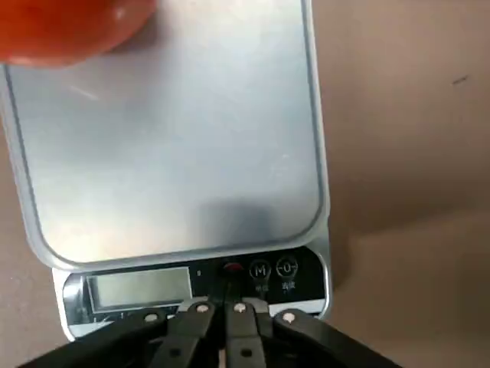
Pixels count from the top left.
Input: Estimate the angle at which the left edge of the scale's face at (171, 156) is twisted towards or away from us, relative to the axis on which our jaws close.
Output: towards by 3 degrees
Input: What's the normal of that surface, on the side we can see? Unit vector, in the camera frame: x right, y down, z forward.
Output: [0.03, 0.09, -1.00]
